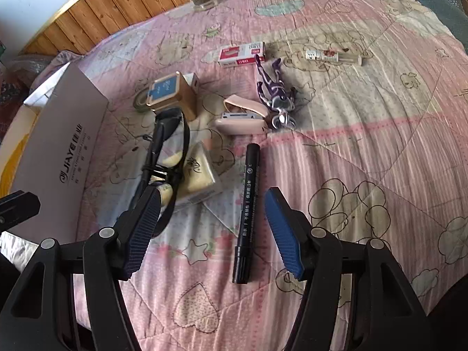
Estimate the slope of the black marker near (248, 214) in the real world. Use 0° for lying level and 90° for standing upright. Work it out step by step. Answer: Ends: upper (254, 143); lower (238, 284)
Axis, lower to upper (right, down, forward): [0.11, -0.93, 0.36]
Up: [-0.28, -0.38, -0.88]
Result: 0 deg
